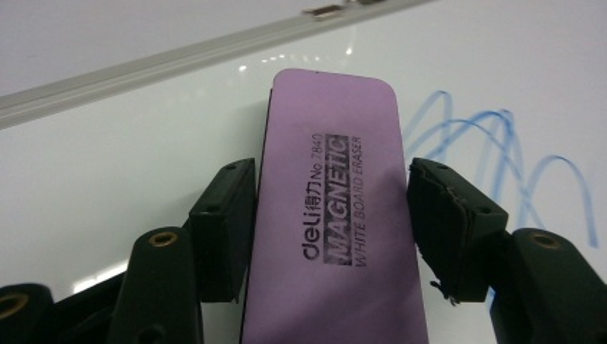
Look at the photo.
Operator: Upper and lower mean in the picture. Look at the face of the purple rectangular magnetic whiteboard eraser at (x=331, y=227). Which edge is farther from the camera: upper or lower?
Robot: upper
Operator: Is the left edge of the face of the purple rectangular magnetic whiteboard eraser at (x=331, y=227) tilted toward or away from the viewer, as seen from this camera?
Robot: toward
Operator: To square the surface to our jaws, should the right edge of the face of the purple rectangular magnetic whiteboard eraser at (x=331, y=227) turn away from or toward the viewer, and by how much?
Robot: turn it 5° toward the viewer
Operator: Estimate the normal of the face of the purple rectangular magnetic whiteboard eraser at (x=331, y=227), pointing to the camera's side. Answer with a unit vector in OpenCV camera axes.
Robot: [0.09, -0.47, -0.88]
